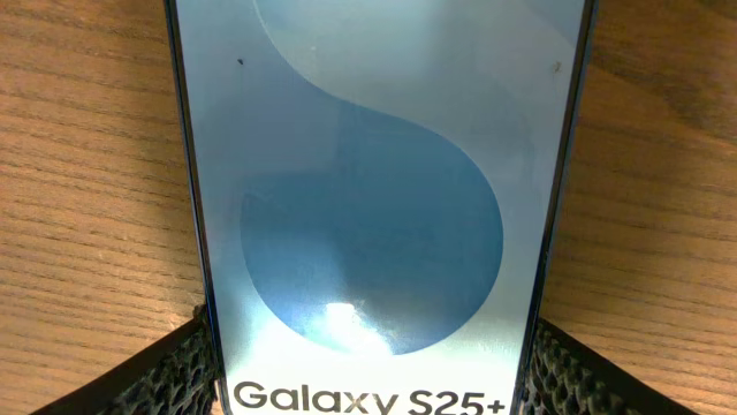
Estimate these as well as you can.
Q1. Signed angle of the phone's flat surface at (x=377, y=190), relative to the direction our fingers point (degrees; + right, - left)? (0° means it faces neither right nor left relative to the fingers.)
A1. 0

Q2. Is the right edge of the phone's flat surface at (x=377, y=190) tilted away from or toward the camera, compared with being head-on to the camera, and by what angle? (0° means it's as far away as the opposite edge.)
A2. 0°.

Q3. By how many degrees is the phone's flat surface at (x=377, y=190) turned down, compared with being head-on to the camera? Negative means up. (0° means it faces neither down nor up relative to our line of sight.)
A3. 15

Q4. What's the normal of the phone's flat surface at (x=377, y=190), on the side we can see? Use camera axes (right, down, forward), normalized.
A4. (-0.02, 0.30, -0.95)

